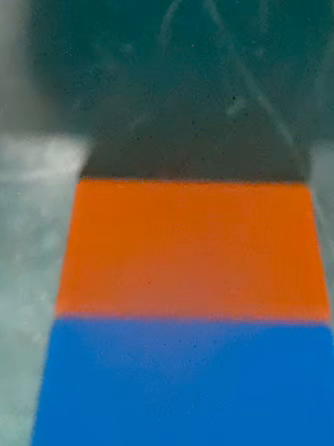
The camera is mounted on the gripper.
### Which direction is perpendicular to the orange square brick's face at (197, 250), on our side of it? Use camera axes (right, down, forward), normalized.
(0.02, -0.67, -0.74)

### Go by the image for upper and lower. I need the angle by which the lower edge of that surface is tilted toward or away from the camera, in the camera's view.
toward by 40 degrees

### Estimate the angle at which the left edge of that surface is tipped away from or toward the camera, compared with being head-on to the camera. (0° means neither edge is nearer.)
toward by 4 degrees

